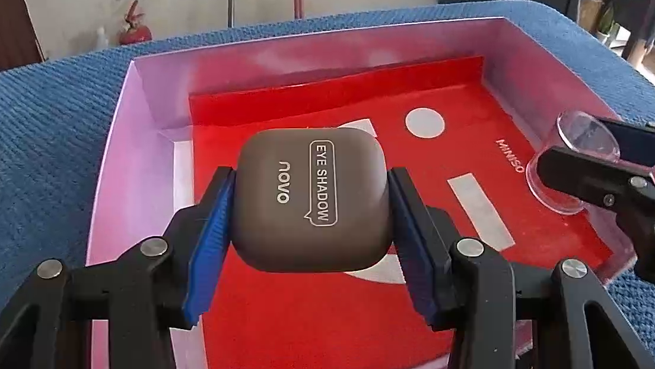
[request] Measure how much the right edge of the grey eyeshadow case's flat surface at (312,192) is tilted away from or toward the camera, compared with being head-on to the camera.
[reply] 2° away from the camera
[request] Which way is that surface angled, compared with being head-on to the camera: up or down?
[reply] up
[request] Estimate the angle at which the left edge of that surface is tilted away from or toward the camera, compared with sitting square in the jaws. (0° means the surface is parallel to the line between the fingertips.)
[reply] 0°
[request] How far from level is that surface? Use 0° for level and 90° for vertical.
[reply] 10°
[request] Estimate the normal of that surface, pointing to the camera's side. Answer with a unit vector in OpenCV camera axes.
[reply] x=0.06, y=-0.47, z=-0.88
